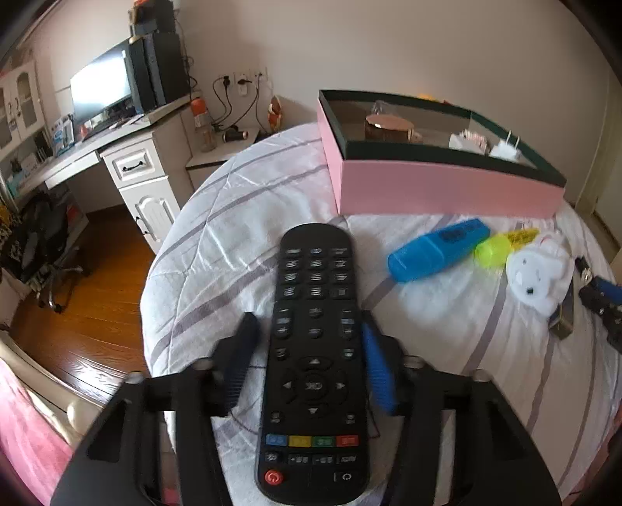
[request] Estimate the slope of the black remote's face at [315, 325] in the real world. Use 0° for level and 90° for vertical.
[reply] 1 degree
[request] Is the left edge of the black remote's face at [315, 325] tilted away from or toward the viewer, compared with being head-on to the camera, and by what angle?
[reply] 1 degree away from the viewer
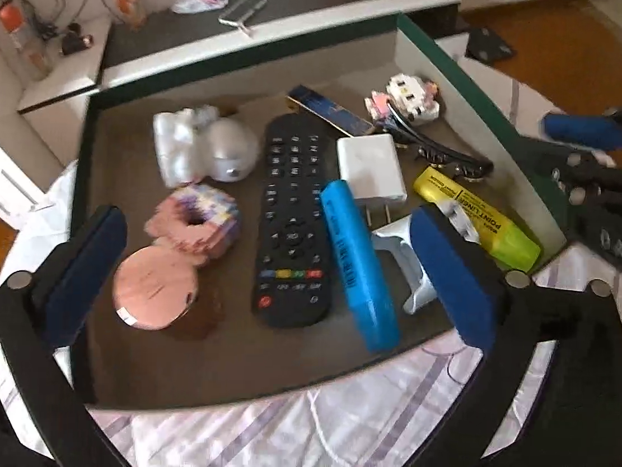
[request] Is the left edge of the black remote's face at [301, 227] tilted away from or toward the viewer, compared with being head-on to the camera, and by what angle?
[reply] 5 degrees away from the viewer
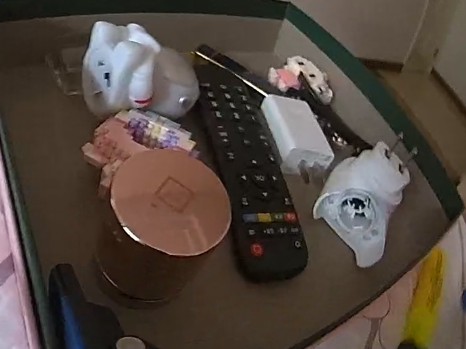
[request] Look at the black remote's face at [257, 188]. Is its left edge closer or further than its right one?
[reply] closer
